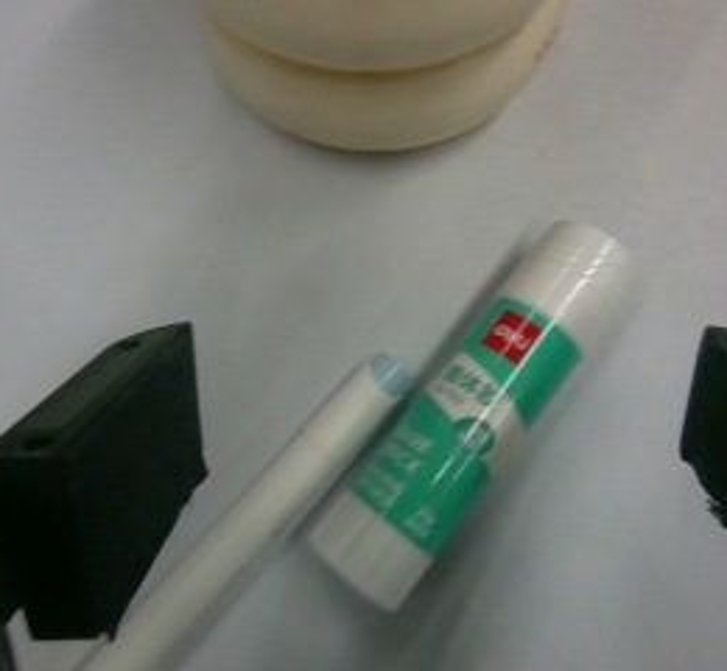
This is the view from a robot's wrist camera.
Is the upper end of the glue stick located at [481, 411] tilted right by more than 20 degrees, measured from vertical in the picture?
Yes.
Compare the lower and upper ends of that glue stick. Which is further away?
The upper end.
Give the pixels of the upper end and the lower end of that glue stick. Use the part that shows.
[614, 239] and [348, 582]
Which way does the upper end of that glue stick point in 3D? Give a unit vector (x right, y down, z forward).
[0.64, -0.75, 0.17]
